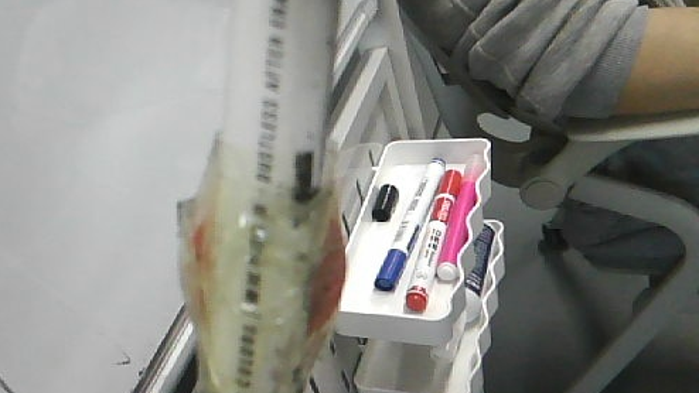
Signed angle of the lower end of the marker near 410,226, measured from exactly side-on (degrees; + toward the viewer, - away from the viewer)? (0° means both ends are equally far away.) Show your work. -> Ends: lower 381,290; upper 440,159
Axis, upper to lower (right, down, forward): (-0.34, 0.63, -0.70)
Result: 45
